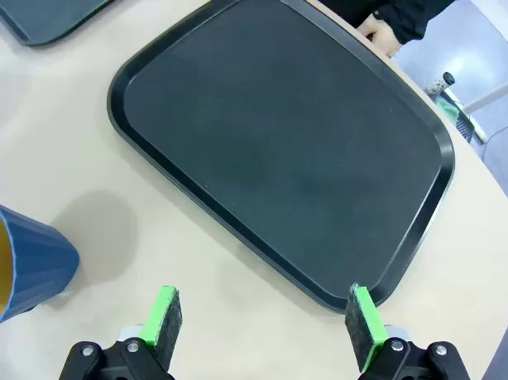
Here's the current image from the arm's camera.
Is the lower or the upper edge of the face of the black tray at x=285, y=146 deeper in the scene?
upper
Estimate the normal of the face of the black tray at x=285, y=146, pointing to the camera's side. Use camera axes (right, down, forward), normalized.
(0.17, -0.19, -0.97)
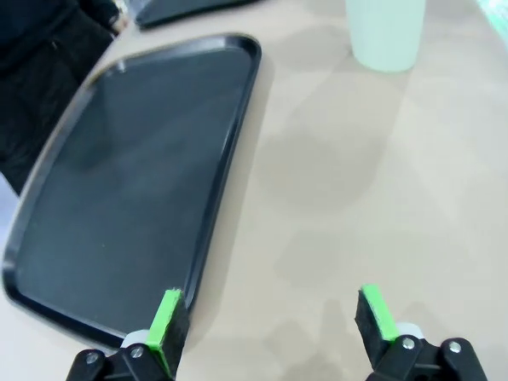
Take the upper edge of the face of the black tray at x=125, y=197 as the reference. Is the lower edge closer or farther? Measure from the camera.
closer
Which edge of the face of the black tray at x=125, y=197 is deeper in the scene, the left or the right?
left
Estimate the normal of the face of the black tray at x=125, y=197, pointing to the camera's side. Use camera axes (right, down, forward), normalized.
(-0.26, -0.50, -0.83)
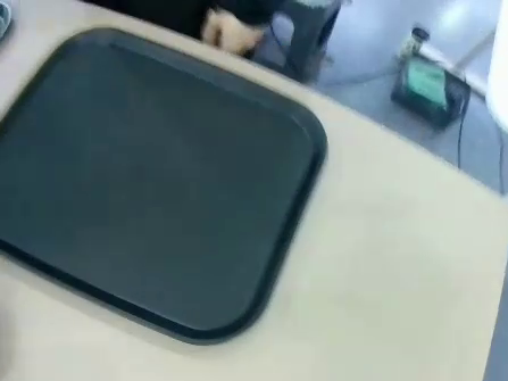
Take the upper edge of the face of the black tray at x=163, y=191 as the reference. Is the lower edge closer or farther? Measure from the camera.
closer
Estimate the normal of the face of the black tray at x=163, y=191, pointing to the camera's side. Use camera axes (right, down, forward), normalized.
(0.15, -0.38, -0.91)
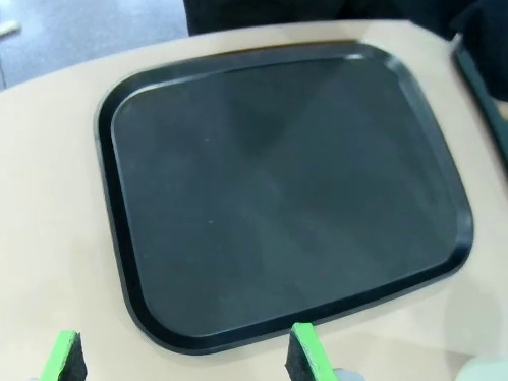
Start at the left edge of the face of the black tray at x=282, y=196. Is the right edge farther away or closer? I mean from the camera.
farther away
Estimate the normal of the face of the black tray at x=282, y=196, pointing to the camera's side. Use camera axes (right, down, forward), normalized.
(0.14, -0.33, -0.93)
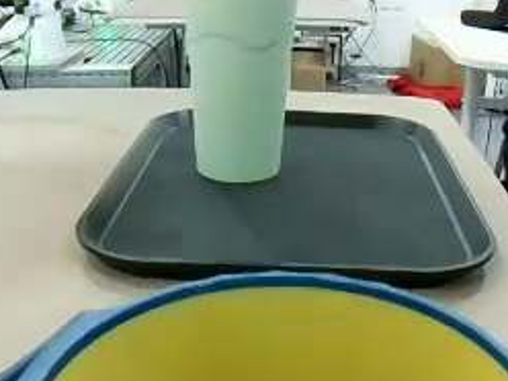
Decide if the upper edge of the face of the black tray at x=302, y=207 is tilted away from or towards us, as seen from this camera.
away
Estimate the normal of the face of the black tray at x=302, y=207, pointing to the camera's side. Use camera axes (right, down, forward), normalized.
(0.01, -0.93, -0.36)
